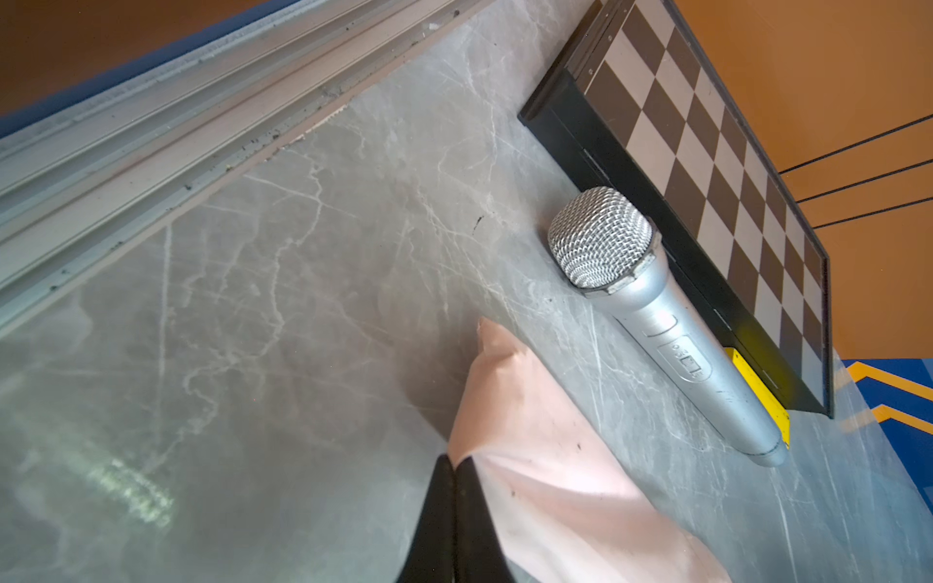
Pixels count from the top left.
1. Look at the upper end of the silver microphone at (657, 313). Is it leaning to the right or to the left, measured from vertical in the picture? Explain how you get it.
Ends: upper (571, 201); lower (774, 466)
Result: Left.
